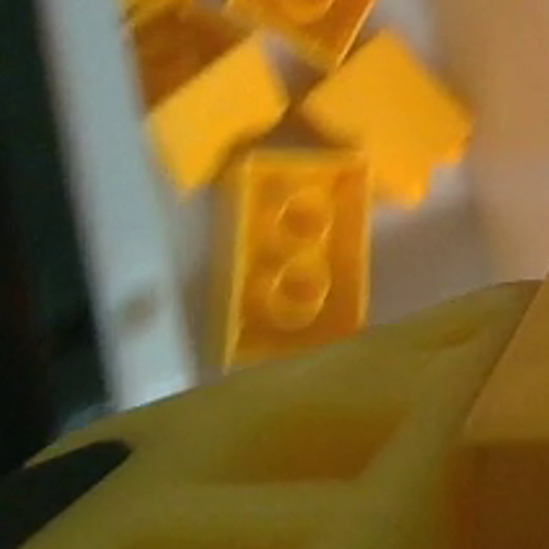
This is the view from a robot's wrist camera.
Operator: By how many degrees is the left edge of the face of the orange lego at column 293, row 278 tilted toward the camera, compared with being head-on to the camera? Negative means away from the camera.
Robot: 3
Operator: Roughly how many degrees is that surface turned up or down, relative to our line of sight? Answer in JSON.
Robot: {"direction": "down", "degrees": 2}
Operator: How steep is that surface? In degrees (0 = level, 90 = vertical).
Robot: 15 degrees
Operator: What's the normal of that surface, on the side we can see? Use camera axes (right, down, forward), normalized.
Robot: x=0.05, y=0.04, z=-1.00
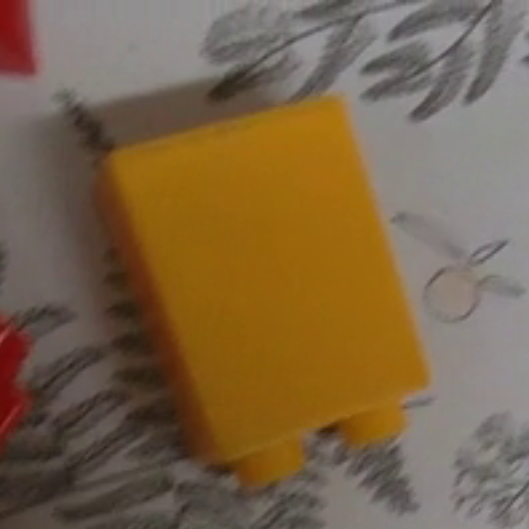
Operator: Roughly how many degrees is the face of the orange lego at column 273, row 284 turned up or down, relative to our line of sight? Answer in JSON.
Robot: {"direction": "up", "degrees": 11}
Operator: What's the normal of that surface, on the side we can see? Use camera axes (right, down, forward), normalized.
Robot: x=0.25, y=-0.20, z=-0.95
